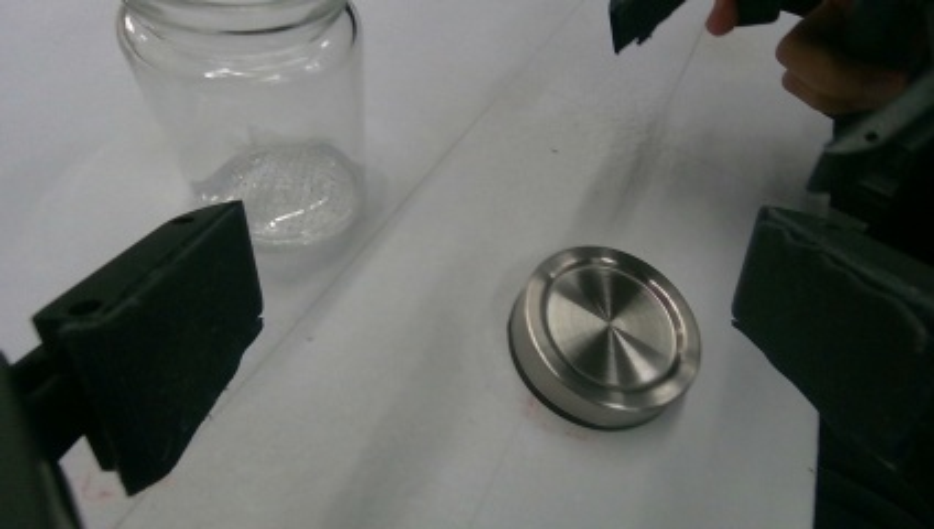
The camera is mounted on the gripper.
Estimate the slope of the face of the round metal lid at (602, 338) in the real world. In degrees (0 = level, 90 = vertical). 1 deg.
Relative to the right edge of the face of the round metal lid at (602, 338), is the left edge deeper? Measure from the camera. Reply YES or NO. NO
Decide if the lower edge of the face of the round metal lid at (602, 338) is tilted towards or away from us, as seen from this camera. Towards us.
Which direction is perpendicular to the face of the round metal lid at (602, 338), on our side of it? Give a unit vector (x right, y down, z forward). (0.17, -0.56, -0.81)
